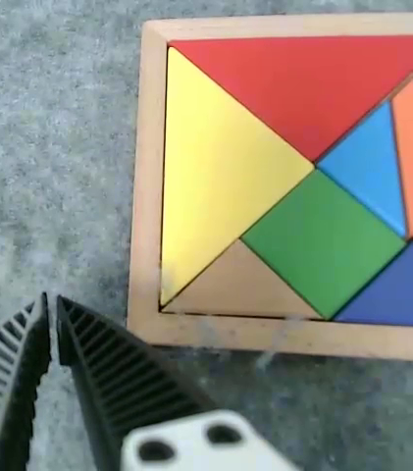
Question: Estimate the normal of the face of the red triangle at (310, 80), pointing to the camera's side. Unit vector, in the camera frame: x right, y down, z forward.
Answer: [0.13, -0.30, -0.95]

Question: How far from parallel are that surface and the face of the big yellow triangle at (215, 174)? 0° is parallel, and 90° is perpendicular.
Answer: 2°

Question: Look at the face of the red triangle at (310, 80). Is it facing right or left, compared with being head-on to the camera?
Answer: Right

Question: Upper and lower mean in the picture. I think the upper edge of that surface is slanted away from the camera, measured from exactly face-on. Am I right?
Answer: Yes

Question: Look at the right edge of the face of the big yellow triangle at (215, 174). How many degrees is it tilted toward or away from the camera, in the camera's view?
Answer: 7° away from the camera

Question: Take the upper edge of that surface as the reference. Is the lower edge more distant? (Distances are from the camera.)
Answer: No

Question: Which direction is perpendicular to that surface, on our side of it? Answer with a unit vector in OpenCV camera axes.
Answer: [0.10, -0.28, -0.95]

